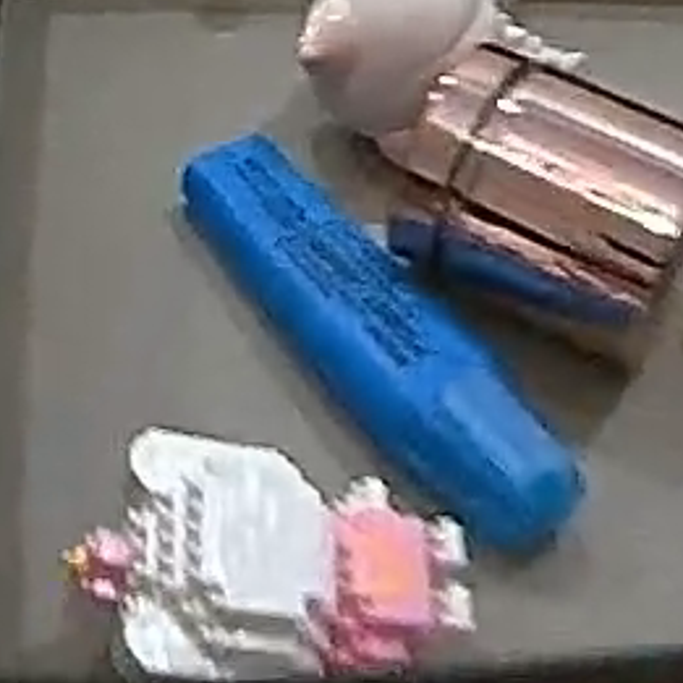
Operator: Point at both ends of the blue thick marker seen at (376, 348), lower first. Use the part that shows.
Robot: (557, 539) and (198, 152)
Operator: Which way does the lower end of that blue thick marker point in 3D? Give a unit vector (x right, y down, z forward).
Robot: [0.57, 0.64, -0.51]
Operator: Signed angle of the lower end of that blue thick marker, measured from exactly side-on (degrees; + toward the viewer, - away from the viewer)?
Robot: 31
